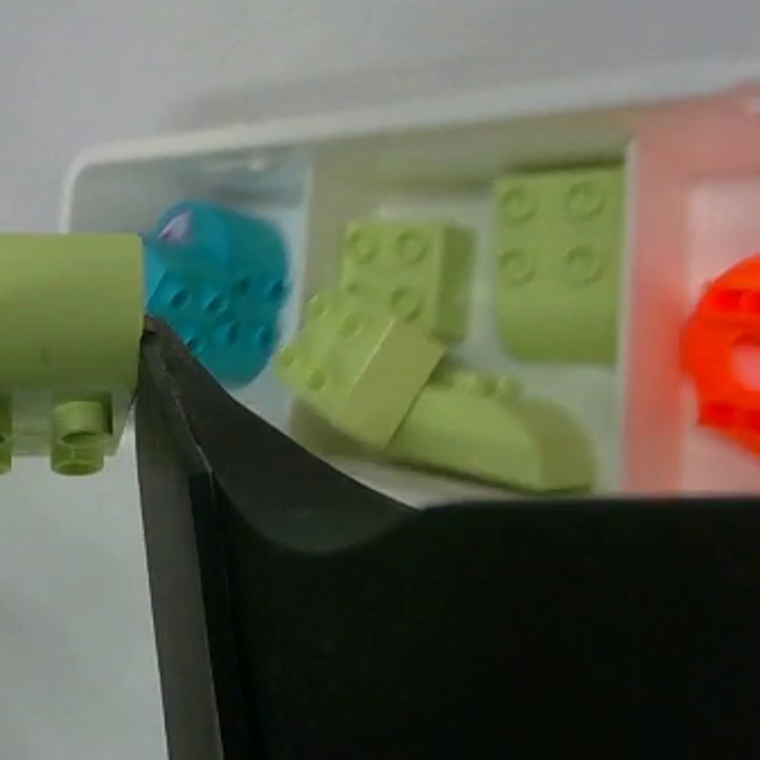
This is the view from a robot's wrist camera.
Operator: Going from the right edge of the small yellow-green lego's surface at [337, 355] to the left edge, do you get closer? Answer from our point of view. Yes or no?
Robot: no
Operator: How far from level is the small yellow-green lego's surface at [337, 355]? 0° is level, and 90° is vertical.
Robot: 20 deg
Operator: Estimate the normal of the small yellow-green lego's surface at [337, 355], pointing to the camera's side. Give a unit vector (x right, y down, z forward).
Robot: (-0.61, -0.35, -0.71)
